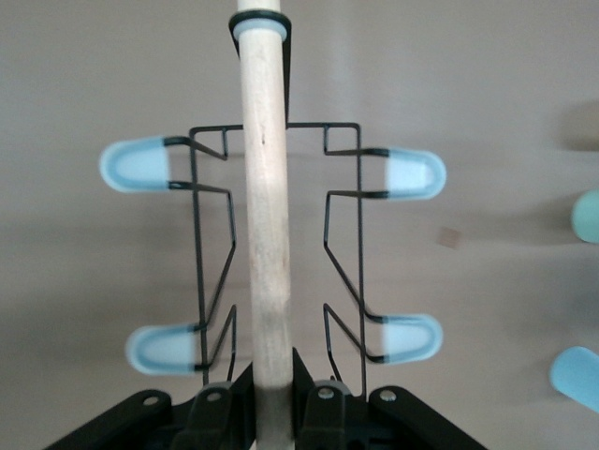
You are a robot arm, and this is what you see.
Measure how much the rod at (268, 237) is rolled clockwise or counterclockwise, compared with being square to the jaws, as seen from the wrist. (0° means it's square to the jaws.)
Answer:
1° counterclockwise.
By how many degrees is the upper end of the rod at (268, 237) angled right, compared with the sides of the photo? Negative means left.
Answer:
-2
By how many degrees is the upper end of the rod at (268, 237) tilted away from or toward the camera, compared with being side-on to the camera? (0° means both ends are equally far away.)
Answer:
7° toward.
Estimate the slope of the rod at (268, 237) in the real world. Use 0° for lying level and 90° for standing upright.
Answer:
6°.
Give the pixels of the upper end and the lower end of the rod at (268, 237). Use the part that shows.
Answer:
(261, 28) and (277, 449)
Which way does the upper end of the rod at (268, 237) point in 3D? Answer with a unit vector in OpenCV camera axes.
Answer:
[-0.03, -1.00, -0.05]
